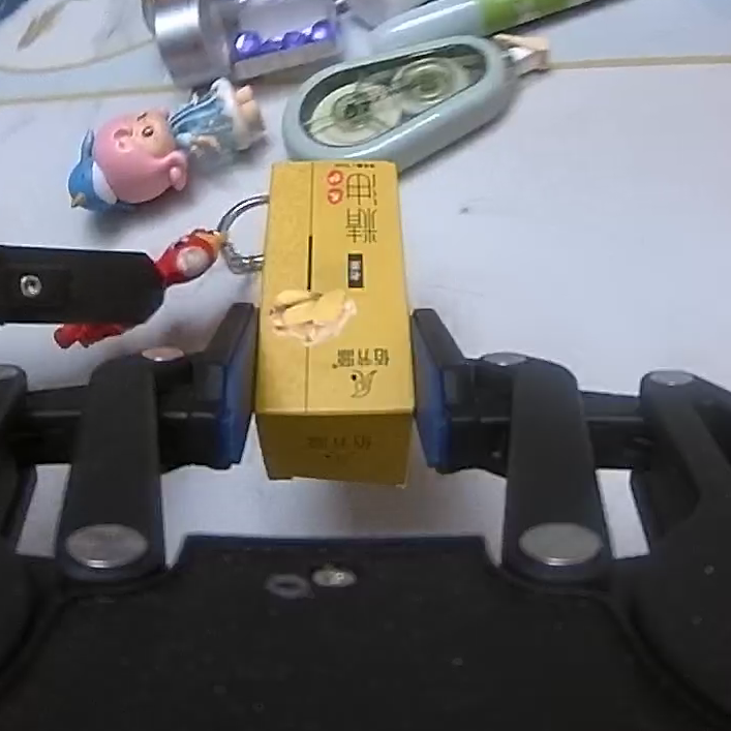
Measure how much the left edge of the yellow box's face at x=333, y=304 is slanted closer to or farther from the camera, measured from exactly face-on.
Farther from the camera by 3°.

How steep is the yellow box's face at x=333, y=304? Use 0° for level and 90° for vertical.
16°.

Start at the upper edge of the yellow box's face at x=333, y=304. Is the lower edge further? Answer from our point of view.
No.

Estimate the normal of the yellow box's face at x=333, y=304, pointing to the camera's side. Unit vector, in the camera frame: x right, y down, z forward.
[0.00, -0.56, -0.83]

